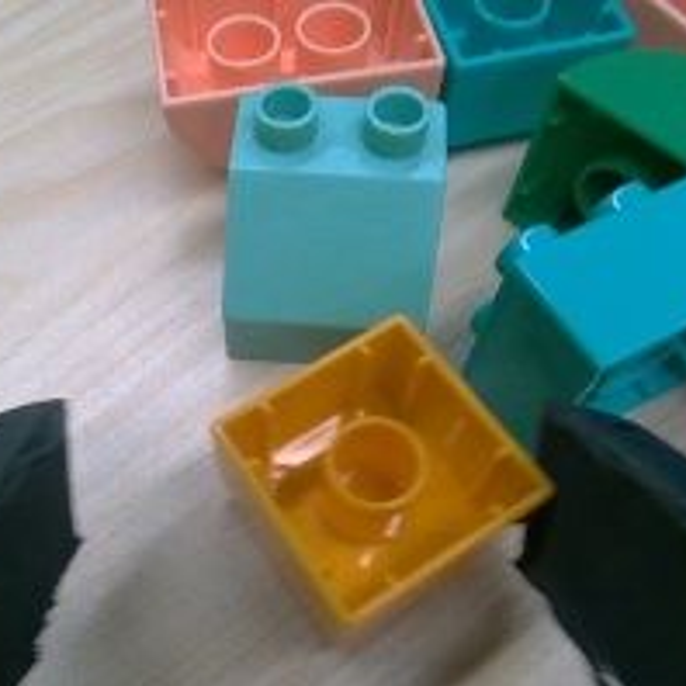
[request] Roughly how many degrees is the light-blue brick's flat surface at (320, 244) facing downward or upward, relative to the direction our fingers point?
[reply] 3 deg downward
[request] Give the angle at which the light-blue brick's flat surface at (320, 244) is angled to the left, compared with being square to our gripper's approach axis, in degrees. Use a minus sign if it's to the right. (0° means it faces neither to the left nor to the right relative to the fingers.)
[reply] 7
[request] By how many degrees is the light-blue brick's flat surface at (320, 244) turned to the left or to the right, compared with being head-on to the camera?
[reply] 1 deg to the left
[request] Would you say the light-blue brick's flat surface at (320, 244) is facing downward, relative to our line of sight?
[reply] Yes
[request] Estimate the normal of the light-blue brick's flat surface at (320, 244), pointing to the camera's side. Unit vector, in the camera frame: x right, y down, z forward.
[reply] (0.01, 0.26, -0.96)
